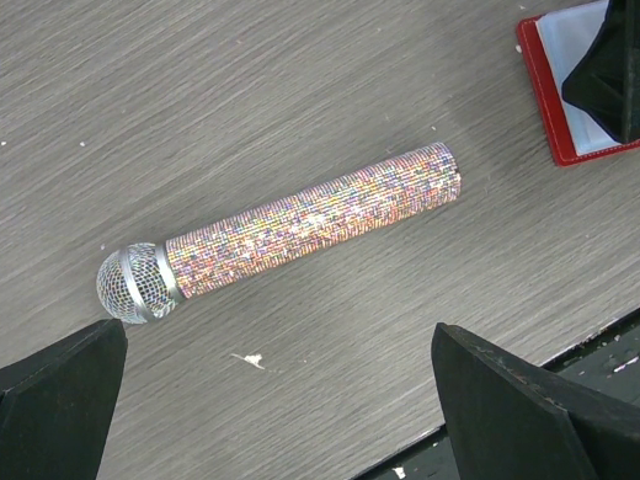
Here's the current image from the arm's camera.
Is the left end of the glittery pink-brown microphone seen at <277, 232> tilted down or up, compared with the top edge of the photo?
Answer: down
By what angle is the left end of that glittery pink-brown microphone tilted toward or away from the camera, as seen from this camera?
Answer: toward by 2°
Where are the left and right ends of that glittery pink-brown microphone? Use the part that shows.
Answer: <100, 299> and <456, 165>
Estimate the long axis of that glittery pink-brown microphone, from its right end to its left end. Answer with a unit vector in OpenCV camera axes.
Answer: [-0.93, 0.35, -0.10]
